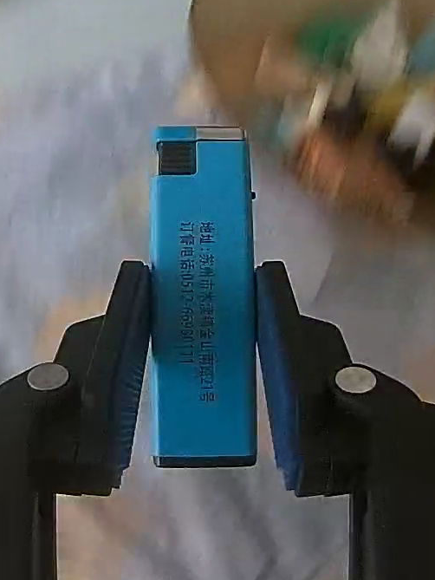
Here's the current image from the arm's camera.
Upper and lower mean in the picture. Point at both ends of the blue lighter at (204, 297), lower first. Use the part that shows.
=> (209, 468) and (199, 125)
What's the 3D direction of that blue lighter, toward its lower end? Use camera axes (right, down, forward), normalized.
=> (0.04, 0.99, -0.16)
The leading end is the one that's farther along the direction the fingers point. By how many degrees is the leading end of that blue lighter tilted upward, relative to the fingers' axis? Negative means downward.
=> 49
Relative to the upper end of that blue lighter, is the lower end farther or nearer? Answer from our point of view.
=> Nearer.
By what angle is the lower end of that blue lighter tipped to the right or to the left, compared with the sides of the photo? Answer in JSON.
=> {"direction": "right", "degrees": 2}
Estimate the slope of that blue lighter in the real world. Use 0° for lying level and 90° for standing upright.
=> 11°.
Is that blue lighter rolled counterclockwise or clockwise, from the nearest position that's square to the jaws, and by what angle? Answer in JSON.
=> {"direction": "CCW", "degrees": 2}
